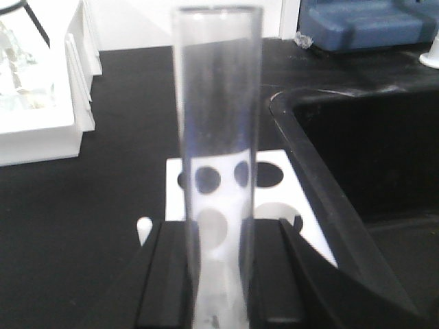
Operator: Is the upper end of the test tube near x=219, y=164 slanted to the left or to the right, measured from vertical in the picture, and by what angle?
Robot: To the right by 1°.
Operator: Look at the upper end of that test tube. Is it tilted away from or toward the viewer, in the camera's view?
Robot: Toward the viewer.
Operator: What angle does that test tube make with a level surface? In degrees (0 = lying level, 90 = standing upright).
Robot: 76°.
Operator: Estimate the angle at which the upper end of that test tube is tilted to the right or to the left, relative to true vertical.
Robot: To the right by 2°.
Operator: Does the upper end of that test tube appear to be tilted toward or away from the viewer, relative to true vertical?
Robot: Away from the viewer.
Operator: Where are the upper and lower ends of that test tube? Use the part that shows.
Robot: x=221, y=6 and x=218, y=328
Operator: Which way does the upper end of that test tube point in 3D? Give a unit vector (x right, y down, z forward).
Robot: (0.01, -0.89, -0.46)
